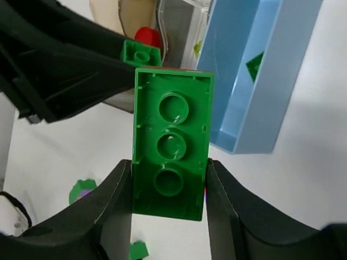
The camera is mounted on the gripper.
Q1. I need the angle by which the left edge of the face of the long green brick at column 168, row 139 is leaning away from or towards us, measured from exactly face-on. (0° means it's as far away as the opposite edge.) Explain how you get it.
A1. Normal (right, down, forward): (-0.11, 0.16, -0.98)
Result: Away from us by 7 deg.

